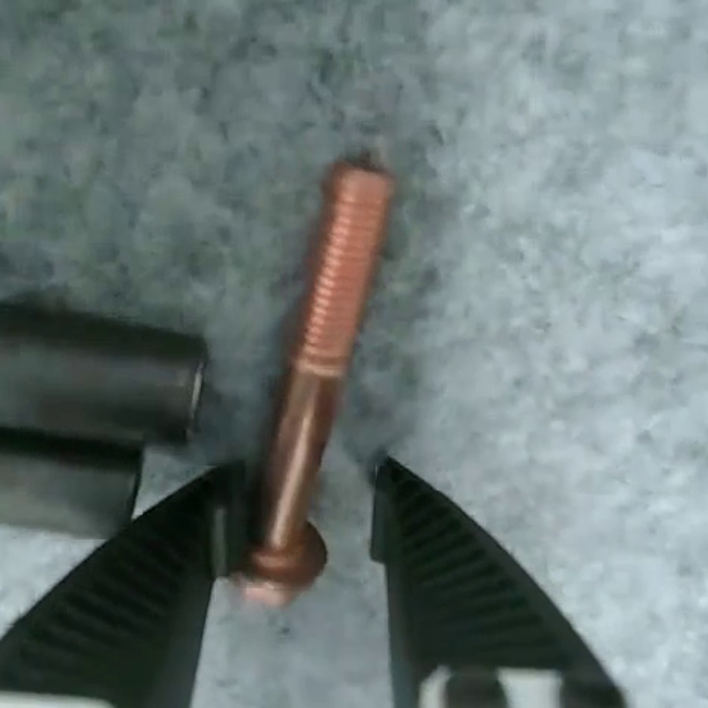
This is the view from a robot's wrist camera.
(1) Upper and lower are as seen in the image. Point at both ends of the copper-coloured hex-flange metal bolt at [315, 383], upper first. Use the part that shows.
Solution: [364, 165] and [265, 603]
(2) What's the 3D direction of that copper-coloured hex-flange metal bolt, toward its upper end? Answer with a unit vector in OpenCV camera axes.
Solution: [0.22, -0.93, -0.28]
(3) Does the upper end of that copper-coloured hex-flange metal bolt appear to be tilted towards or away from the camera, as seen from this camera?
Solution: Towards
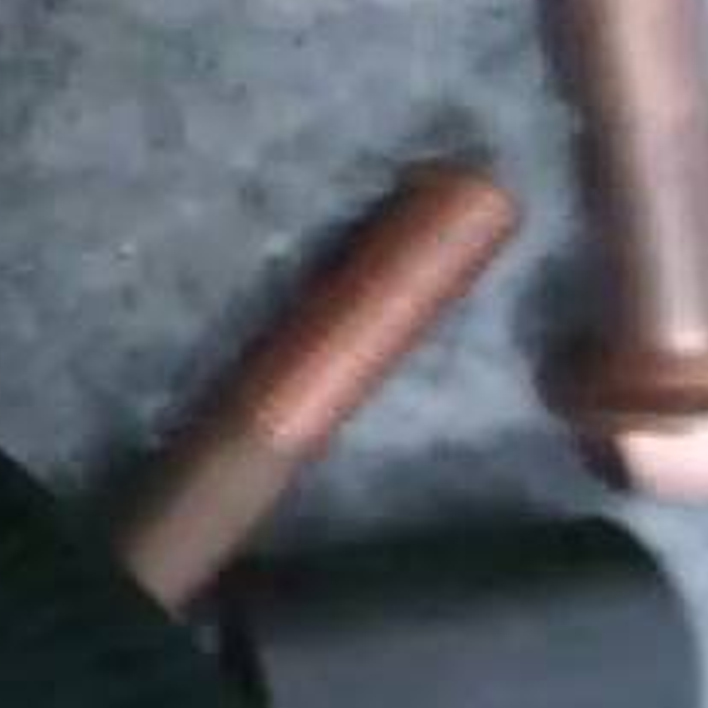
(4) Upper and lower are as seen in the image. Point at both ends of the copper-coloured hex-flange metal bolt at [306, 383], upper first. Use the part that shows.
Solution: [484, 175] and [136, 581]
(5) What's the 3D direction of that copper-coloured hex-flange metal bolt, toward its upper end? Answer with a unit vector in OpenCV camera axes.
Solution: [0.61, -0.78, 0.14]
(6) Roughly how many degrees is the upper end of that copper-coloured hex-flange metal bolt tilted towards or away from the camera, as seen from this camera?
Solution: 6 degrees away
